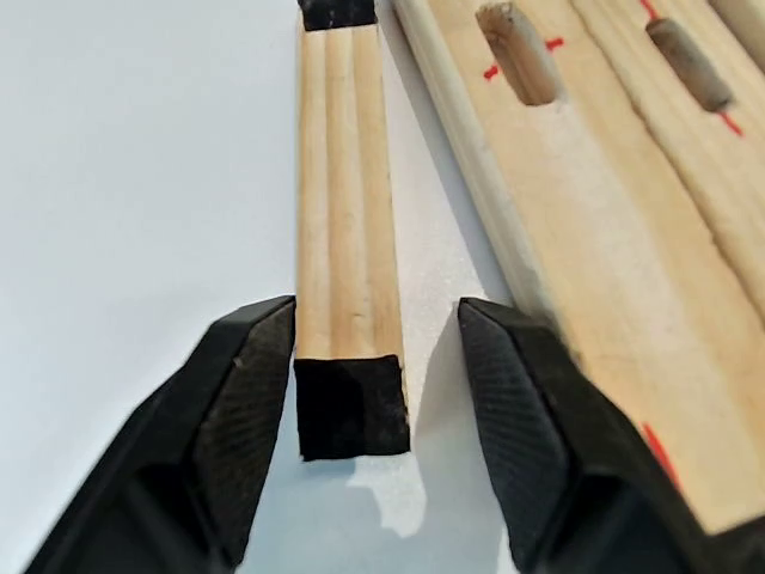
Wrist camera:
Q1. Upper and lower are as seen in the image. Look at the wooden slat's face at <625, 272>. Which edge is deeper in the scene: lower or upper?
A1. upper

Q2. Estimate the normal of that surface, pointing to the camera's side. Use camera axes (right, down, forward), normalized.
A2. (0.02, -0.33, -0.94)

